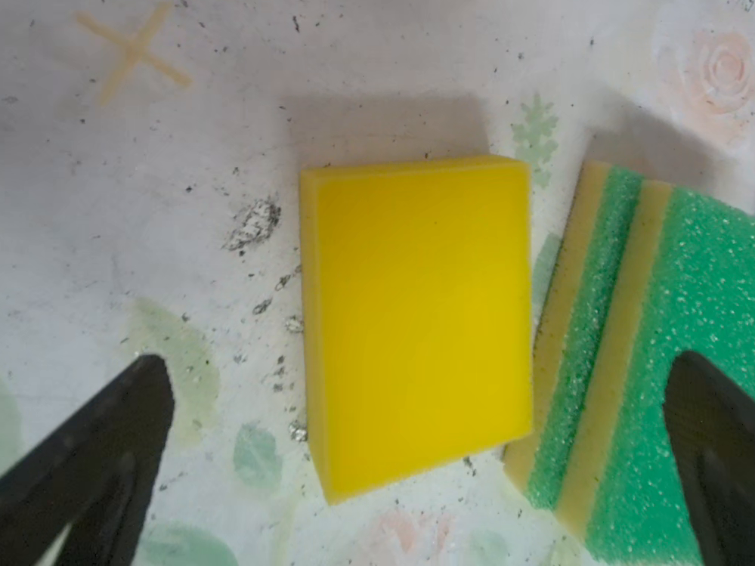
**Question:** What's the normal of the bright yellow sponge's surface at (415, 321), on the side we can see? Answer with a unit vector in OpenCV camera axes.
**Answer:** [0.32, 0.30, -0.90]

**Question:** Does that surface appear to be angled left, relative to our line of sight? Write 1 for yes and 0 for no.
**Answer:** 0

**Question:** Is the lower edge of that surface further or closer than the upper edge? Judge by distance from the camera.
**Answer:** further

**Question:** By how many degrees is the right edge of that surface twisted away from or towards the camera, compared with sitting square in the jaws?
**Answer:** away from the camera by 23°

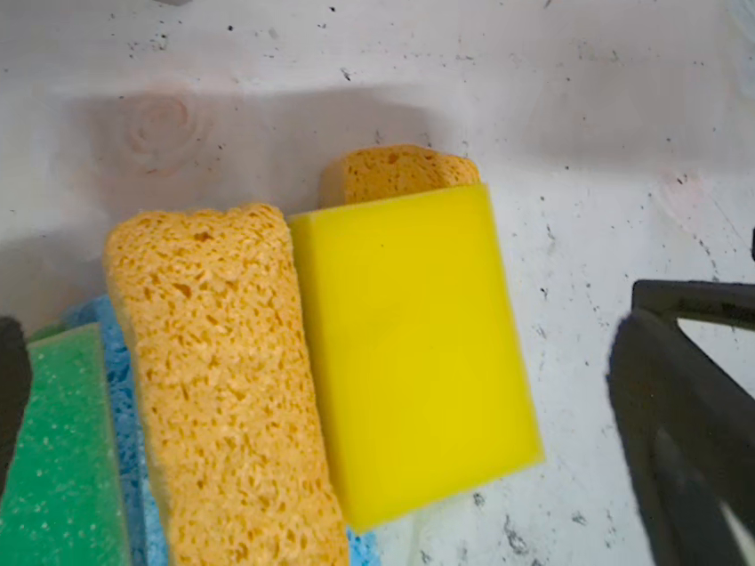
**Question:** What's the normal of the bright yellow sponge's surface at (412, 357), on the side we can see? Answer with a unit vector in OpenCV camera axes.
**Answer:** [0.41, 0.06, -0.91]

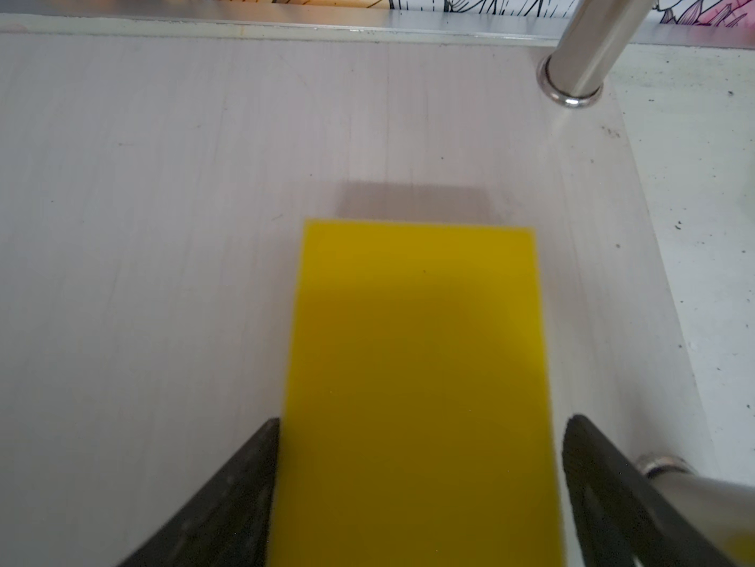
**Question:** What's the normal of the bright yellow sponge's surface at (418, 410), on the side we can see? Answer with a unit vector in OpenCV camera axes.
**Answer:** [-0.06, -0.24, -0.97]

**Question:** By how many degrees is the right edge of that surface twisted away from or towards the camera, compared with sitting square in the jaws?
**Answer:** away from the camera by 4°

